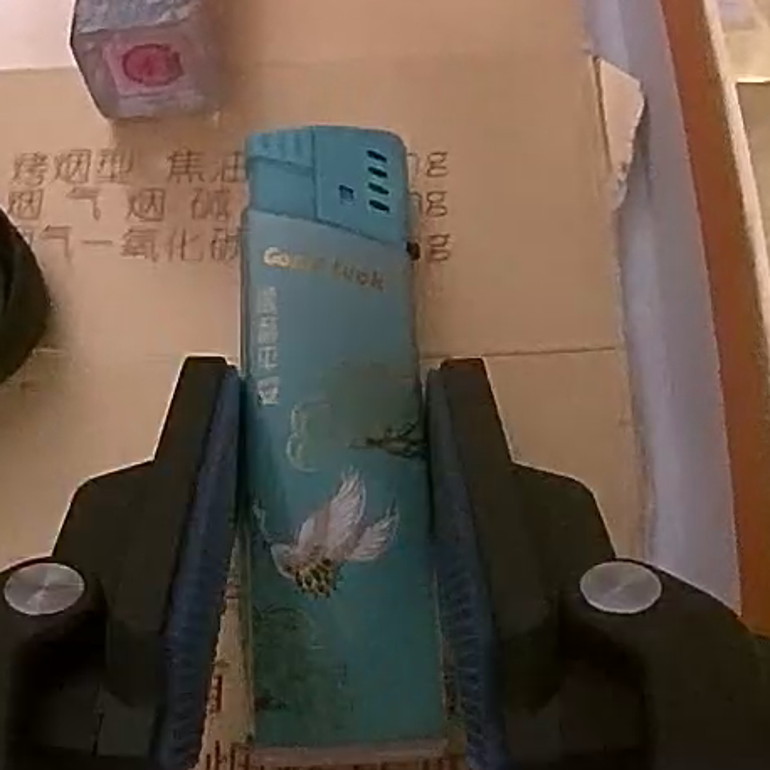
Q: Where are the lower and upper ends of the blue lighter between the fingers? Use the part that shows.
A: (354,750) and (321,126)
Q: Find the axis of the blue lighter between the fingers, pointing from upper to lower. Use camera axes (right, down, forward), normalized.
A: (0.07, 0.93, -0.36)
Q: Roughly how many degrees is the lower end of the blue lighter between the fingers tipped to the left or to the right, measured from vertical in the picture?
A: 3° to the right
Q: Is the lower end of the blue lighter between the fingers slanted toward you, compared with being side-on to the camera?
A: yes
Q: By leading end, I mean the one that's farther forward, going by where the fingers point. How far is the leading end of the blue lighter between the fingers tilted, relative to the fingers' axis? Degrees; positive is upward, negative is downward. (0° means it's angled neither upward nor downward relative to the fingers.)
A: 39
